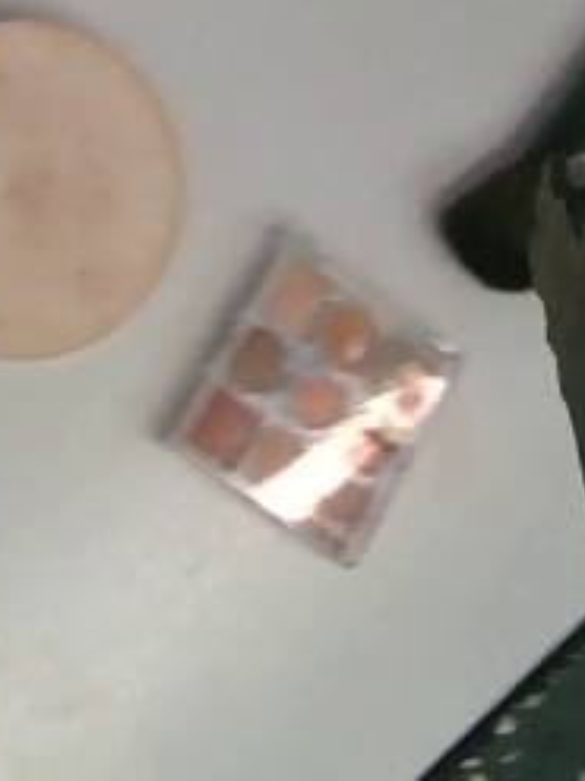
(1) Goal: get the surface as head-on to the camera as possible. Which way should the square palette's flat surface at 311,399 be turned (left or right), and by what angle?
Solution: turn it 28° left
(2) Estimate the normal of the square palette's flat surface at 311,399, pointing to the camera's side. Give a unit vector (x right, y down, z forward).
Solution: x=0.45, y=0.06, z=-0.89
